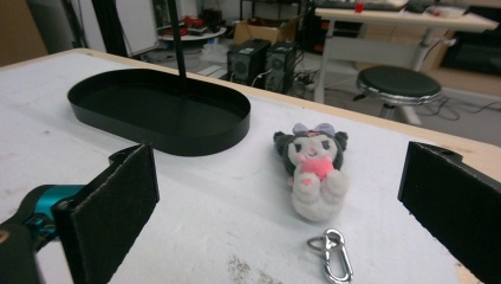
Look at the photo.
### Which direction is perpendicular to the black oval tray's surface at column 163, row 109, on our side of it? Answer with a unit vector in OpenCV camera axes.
(0.03, -0.80, -0.60)

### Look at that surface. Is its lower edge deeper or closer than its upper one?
Closer.

